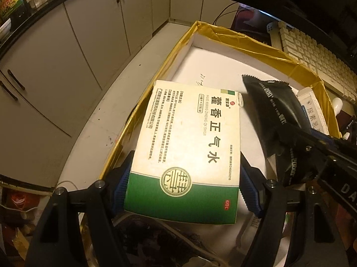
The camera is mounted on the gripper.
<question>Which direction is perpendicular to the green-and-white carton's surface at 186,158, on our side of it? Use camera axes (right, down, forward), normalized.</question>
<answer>(0.02, -0.37, -0.93)</answer>
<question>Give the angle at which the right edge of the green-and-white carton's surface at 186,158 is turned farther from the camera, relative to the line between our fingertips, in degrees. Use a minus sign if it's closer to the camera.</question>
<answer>3</answer>
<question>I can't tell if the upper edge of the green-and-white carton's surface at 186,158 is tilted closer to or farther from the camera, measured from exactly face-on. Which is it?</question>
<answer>farther from the camera</answer>
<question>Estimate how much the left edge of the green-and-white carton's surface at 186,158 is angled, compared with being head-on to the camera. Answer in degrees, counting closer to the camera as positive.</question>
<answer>4</answer>
